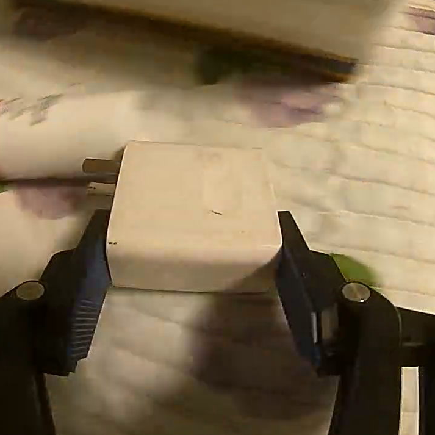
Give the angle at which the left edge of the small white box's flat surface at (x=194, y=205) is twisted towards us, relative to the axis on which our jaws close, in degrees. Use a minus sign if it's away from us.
4
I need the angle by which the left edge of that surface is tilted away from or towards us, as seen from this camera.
Towards by 6 degrees
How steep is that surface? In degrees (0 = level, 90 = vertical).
19 degrees
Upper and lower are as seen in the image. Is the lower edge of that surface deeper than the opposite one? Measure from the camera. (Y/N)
N
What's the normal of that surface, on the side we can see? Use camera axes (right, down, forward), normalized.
(0.12, -0.62, -0.78)
